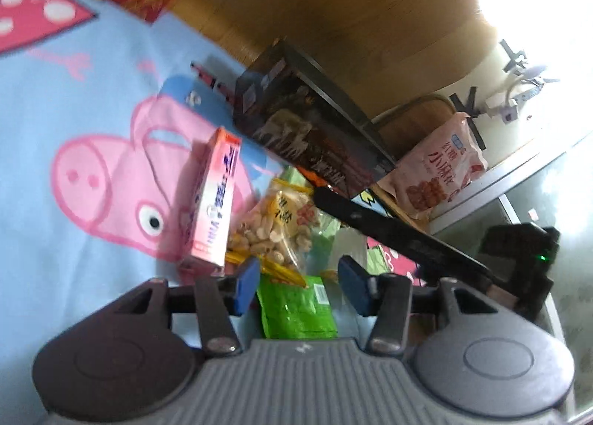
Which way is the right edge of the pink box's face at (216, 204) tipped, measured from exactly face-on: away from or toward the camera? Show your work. Normal (right, down, forward): x=0.67, y=-0.48, z=-0.56
Result: away from the camera
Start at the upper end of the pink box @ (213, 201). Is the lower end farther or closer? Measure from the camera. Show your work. Ends: lower (201, 274); upper (228, 128)
Axis, upper to lower (right, down, forward): x=0.05, y=0.79, z=-0.61
Result: closer
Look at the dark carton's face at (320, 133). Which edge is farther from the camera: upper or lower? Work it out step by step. Normal (right, down, forward): x=0.17, y=0.78, z=-0.60
Result: the lower edge
